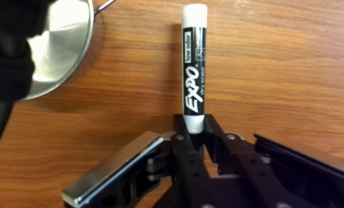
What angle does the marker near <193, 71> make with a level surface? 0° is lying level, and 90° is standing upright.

1 degree

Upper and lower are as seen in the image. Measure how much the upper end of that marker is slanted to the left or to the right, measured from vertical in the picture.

to the right by 1 degree

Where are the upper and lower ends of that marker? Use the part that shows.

<194, 3> and <192, 133>

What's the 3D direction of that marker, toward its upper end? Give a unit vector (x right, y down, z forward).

x=-0.01, y=-0.98, z=-0.21

